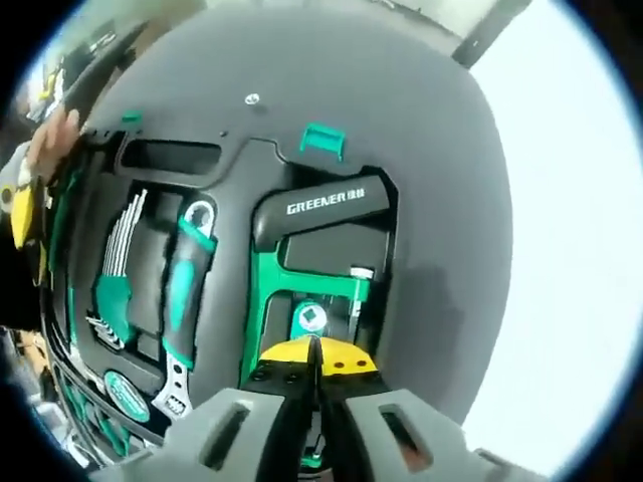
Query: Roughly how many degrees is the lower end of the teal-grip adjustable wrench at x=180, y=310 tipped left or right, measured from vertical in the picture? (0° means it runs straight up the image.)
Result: 7° left
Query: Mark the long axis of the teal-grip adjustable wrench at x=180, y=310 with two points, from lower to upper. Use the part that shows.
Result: x=180, y=420 and x=206, y=201
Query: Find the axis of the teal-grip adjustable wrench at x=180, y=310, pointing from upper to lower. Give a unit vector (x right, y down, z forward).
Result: (-0.22, 0.96, -0.15)
